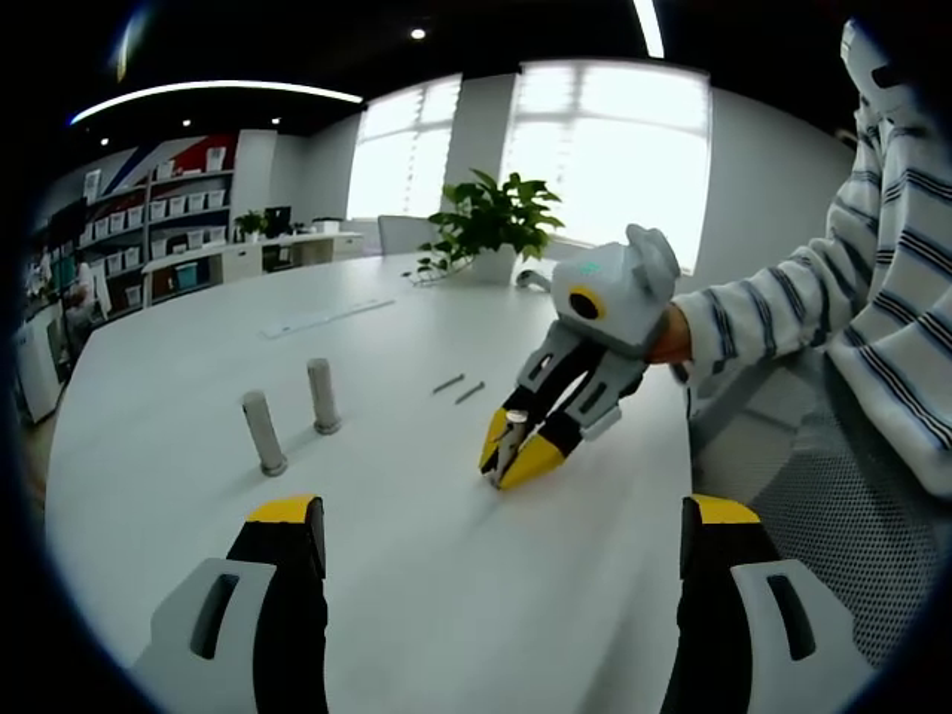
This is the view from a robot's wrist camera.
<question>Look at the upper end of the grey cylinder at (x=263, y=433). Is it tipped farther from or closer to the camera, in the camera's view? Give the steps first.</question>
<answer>Ends: upper (x=251, y=391); lower (x=277, y=475)
Axis, lower to upper (right, down, forward): (0.09, -0.92, -0.39)
Result: closer</answer>
